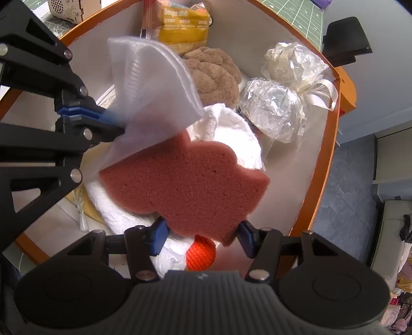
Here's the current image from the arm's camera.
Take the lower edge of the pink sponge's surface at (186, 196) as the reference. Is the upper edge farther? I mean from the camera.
nope
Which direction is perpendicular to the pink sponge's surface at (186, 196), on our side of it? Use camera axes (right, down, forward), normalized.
(-0.06, 0.18, -0.98)
